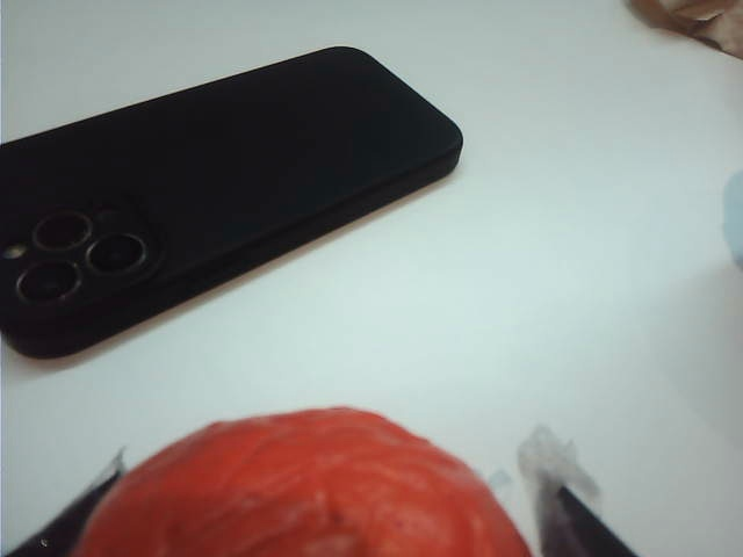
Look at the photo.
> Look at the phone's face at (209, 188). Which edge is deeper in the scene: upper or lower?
the upper edge
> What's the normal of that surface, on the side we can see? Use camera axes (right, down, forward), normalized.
(0.11, -0.60, -0.79)
